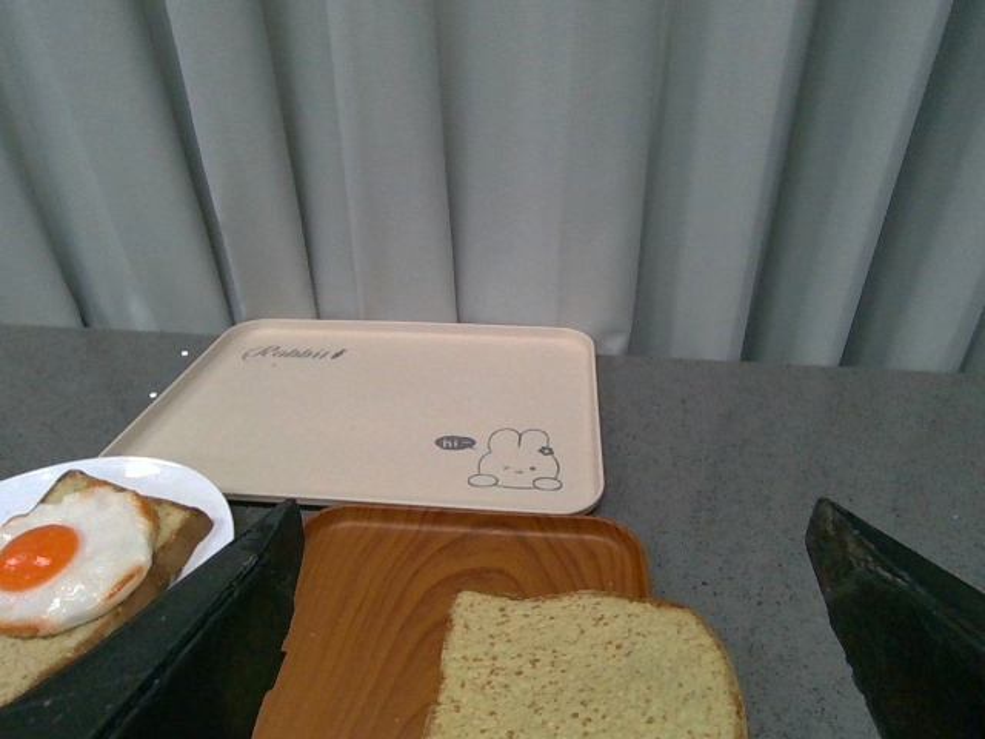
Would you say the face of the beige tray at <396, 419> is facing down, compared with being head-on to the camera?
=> no
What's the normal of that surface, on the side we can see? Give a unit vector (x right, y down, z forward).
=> x=-0.02, y=-0.85, z=-0.52
